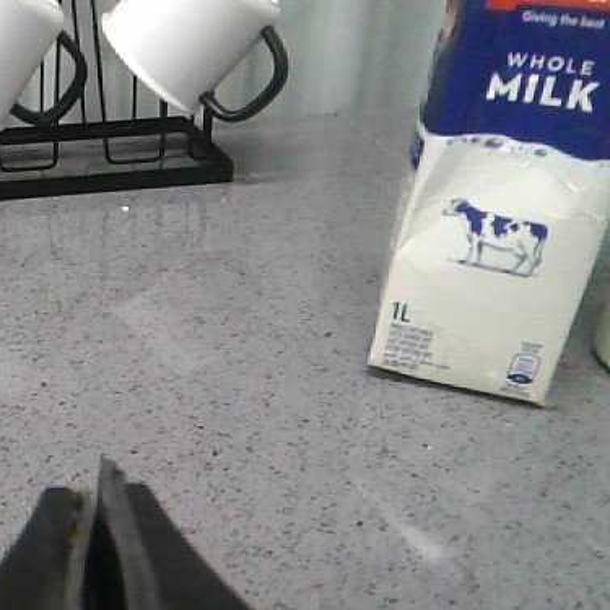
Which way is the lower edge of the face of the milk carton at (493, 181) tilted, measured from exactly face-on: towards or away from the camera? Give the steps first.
Normal (right, down, forward): (-0.20, 0.42, -0.89)
Result: away from the camera

